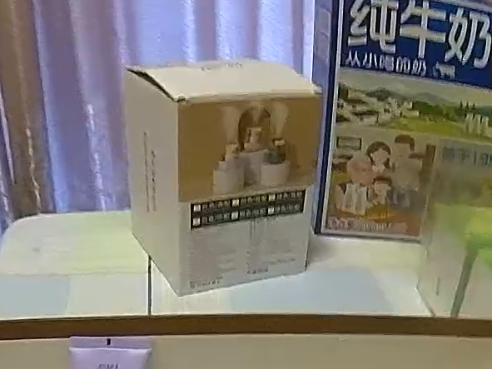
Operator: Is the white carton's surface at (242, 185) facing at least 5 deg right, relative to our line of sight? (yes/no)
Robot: yes
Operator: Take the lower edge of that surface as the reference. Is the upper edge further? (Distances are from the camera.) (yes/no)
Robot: no
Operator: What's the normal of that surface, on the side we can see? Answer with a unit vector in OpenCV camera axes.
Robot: [0.43, 0.38, -0.82]
